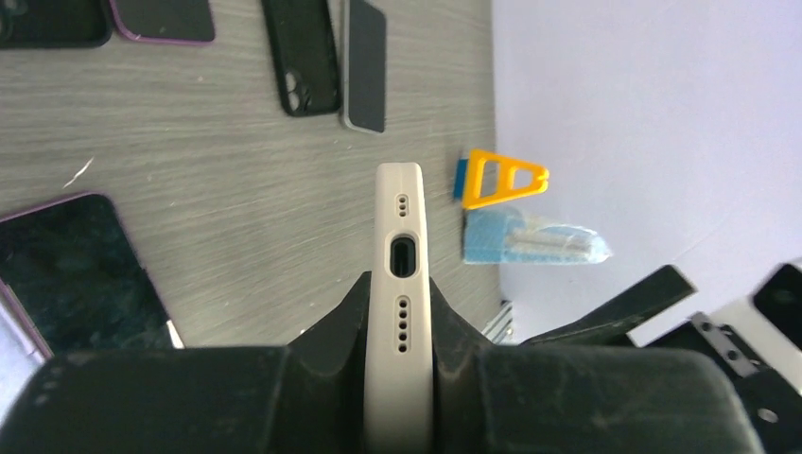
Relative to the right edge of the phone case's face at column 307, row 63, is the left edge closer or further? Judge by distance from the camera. Closer.
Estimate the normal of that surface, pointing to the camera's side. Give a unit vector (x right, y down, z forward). [0.81, 0.09, -0.58]
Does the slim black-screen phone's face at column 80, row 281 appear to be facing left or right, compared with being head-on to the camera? Right.
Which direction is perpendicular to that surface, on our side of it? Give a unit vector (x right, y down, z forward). [0.80, 0.05, -0.60]
